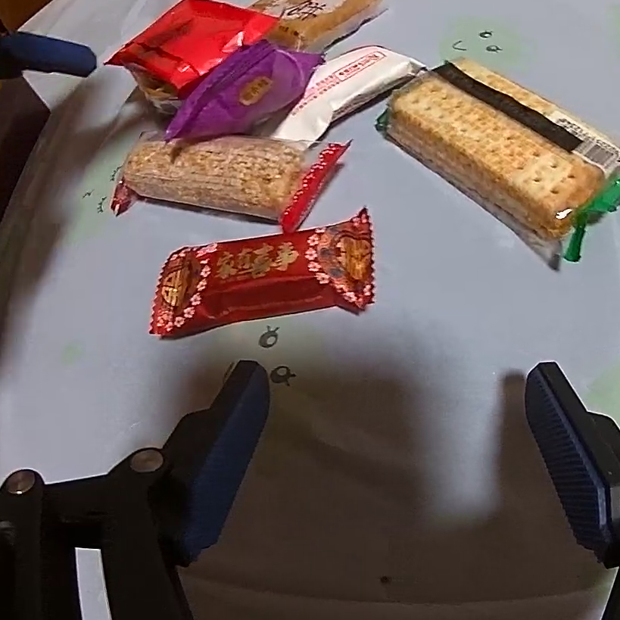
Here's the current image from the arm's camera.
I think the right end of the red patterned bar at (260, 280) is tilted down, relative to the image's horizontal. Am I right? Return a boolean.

false

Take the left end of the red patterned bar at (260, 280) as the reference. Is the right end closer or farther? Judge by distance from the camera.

closer

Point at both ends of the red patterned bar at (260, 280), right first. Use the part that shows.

(380, 259) and (142, 300)

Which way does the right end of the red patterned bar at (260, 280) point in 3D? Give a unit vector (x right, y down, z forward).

x=0.95, y=-0.15, z=-0.25

